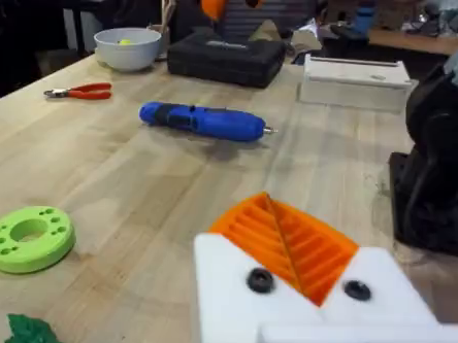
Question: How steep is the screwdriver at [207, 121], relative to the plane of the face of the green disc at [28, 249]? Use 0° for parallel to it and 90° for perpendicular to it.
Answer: 1°

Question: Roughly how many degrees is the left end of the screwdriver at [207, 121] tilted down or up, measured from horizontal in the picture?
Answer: up by 9°

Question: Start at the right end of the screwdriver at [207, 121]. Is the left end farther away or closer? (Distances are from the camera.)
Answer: farther away

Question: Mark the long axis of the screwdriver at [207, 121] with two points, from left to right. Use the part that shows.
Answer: [139, 111] and [275, 132]

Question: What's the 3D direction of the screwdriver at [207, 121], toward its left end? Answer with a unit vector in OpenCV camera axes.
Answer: x=-0.96, y=-0.19, z=0.22

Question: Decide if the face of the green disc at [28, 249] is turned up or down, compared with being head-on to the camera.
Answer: up

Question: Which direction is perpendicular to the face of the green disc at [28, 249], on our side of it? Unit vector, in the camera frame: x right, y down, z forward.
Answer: x=0.07, y=-0.83, z=-0.55

